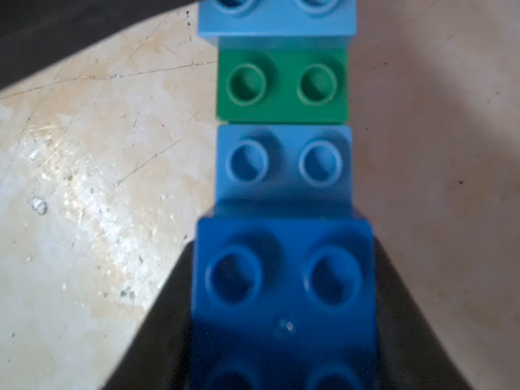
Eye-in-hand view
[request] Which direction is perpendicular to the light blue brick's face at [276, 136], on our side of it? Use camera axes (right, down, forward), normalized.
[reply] [-0.04, 0.10, -0.99]
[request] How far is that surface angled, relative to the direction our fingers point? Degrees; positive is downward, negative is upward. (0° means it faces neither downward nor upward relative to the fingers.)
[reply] -40
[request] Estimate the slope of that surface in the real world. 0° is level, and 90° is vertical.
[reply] 4°
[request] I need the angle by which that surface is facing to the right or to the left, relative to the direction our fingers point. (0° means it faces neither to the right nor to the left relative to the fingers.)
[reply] 0°
